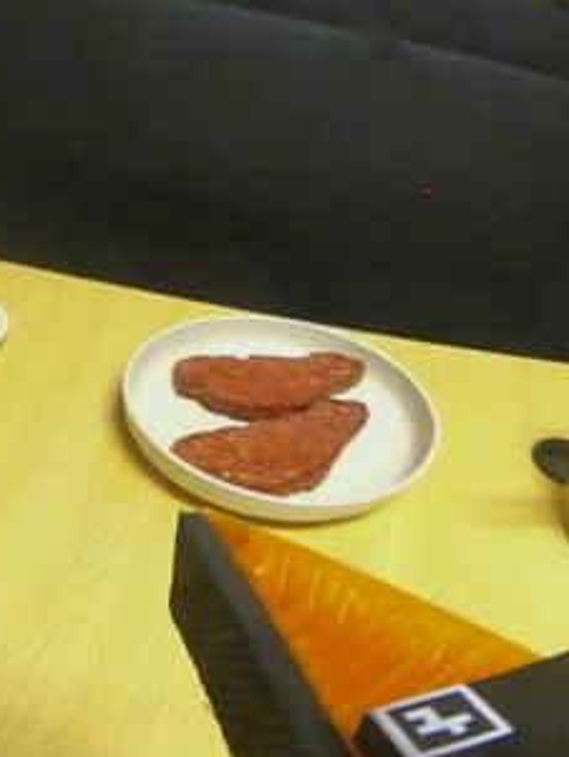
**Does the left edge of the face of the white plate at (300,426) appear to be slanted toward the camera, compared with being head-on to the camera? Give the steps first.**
Normal (right, down, forward): (0.17, -0.79, -0.59)
Result: Yes.

